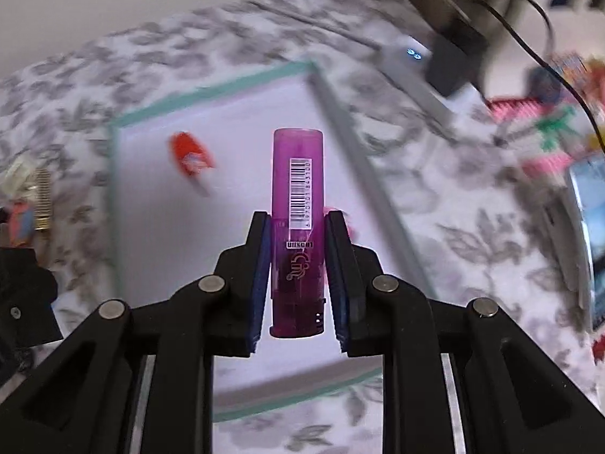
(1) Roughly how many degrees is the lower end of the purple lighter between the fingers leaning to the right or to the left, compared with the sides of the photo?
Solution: 1 degree left.
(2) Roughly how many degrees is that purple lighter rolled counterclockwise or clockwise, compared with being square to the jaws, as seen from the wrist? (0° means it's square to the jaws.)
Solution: 1 degree CW.
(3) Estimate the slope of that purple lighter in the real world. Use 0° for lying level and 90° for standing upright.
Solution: 20 degrees.
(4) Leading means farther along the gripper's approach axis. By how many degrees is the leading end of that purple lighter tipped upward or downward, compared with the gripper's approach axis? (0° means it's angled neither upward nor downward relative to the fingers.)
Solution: 59 degrees up.
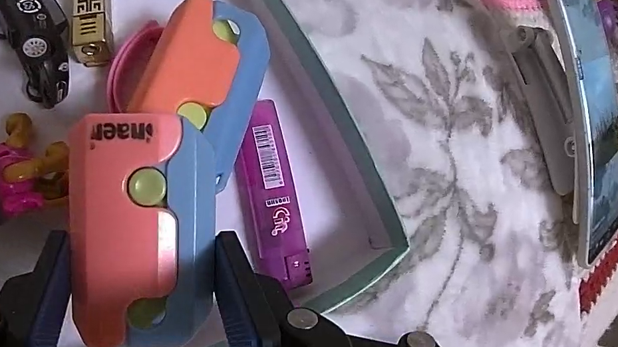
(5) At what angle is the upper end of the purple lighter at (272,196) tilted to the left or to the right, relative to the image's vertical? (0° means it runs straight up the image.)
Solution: 9 degrees left.
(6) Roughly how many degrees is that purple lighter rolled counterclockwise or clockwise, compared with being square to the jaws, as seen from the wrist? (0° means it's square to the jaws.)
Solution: 7 degrees CCW.
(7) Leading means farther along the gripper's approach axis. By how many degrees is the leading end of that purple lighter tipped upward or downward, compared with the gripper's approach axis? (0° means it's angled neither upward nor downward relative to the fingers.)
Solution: 58 degrees up.
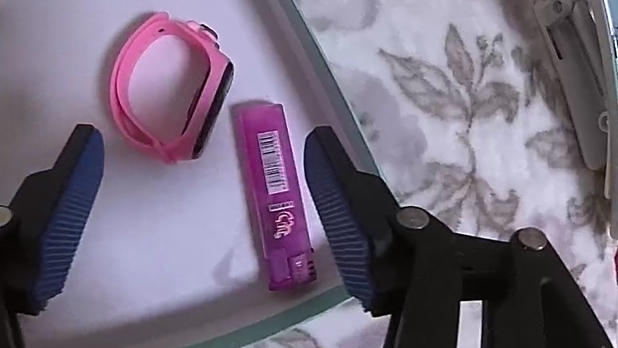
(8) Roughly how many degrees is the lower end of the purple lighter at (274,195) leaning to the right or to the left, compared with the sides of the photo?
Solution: 11 degrees right.
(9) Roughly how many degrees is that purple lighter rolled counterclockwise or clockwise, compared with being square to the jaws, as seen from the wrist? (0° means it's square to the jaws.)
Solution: 12 degrees CCW.
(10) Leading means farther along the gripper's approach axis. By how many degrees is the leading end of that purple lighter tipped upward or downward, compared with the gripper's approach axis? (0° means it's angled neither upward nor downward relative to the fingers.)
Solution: 49 degrees up.
